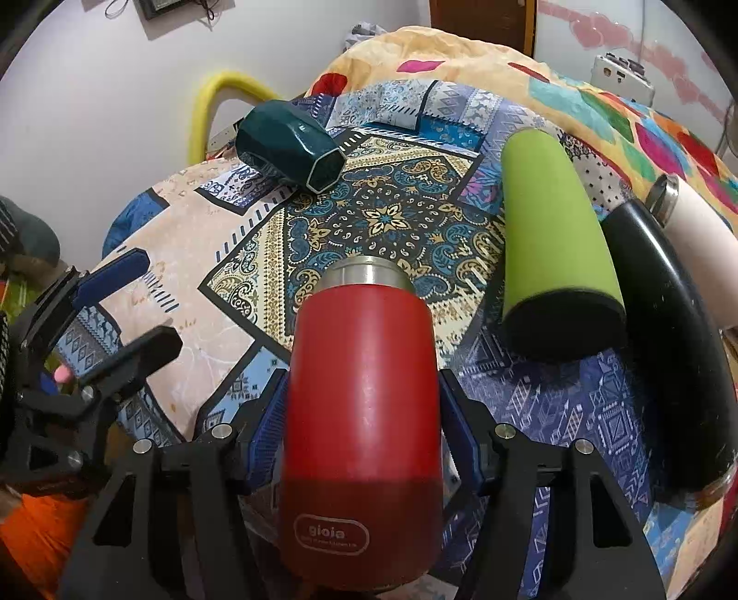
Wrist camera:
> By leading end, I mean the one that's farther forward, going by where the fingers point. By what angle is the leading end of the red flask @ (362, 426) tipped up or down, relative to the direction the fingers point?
44° up.
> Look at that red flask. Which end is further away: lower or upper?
Upper.
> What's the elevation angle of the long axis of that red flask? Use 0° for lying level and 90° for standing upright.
0°.
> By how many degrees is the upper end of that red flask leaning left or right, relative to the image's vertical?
0°.
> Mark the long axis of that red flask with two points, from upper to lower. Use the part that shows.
(362, 256) and (362, 590)
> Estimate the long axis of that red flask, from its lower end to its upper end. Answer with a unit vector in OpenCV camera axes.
x=-0.01, y=-0.84, z=0.53
